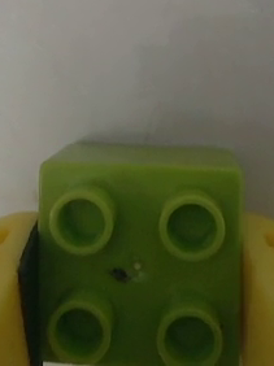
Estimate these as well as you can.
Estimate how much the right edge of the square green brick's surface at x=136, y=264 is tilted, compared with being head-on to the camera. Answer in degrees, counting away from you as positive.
-3

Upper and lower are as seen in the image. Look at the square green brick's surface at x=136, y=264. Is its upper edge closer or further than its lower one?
Closer

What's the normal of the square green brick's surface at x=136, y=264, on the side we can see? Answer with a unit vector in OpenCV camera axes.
[-0.05, 0.23, -0.97]

